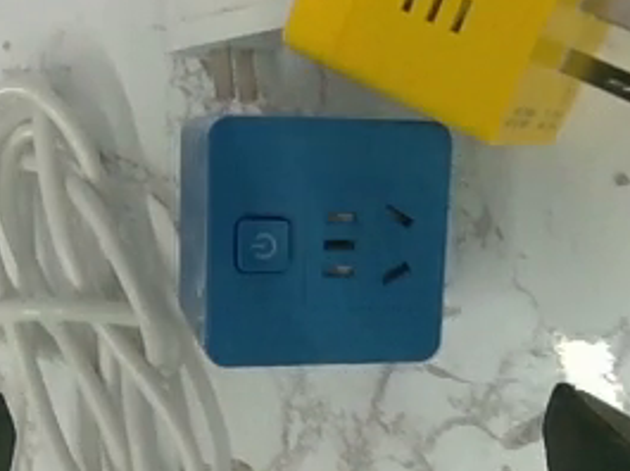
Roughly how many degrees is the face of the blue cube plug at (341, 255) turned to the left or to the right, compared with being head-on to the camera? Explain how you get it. Normal (right, down, forward): (0.25, 0.11, -0.96)
Result: right by 16 deg
